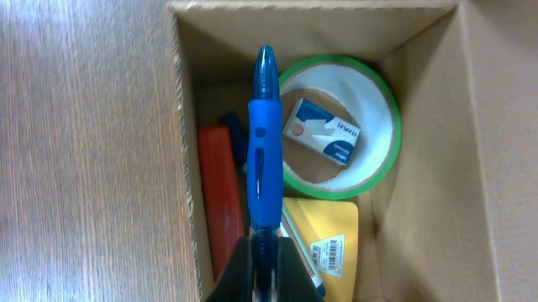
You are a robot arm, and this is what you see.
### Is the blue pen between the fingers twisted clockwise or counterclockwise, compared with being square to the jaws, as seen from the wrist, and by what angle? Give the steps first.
Ends: upper (267, 45); lower (265, 300)
Axis, lower to upper (right, down, forward): x=0.01, y=-1.00, z=-0.01
Fingers: x=0.00, y=-0.42, z=0.91
Result: 0°.

